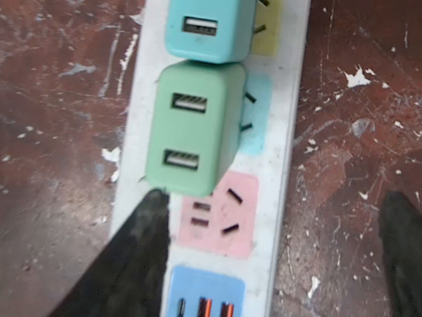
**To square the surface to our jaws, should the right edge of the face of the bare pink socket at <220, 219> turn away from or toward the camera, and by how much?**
turn it 6 deg away from the camera

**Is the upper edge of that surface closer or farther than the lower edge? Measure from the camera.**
closer

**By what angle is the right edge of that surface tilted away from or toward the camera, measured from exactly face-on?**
13 deg toward

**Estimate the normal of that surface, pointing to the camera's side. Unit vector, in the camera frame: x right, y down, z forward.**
[-0.23, 0.28, -0.93]

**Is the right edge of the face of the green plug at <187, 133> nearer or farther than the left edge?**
nearer

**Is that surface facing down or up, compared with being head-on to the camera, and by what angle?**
13 deg down

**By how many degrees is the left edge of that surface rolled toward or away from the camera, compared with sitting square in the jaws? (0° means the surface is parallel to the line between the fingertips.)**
6 deg away

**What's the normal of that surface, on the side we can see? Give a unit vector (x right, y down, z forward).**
[-0.23, 0.27, -0.94]

